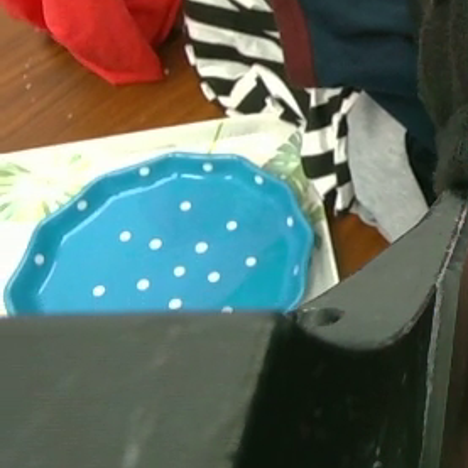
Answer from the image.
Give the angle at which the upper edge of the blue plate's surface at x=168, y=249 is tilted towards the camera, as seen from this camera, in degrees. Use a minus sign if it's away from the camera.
-30

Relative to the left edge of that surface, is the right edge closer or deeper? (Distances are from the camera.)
closer

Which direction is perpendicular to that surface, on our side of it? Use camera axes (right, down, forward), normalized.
x=-0.16, y=-0.49, z=-0.85

